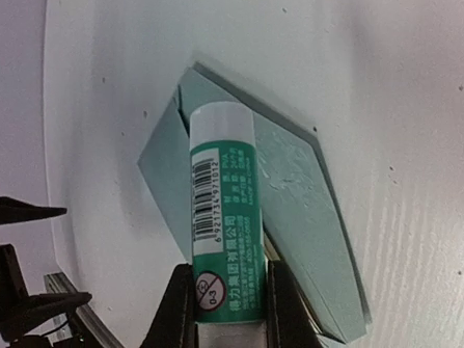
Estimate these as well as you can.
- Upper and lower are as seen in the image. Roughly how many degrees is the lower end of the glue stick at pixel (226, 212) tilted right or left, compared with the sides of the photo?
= Right by 1 degree
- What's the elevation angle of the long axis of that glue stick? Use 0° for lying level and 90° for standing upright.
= 17 degrees
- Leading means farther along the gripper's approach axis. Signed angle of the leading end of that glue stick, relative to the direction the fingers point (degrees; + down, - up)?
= -40
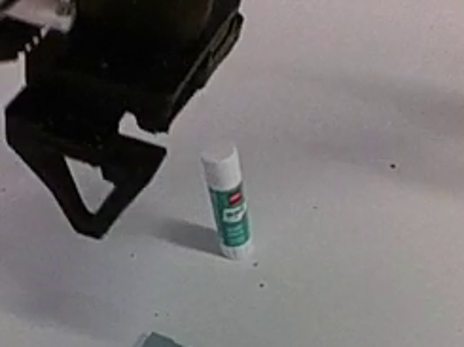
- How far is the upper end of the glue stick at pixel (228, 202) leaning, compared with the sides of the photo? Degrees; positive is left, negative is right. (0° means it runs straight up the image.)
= 11
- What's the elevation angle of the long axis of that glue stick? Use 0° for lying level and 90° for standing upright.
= 79 degrees
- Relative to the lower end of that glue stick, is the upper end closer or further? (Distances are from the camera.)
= Closer
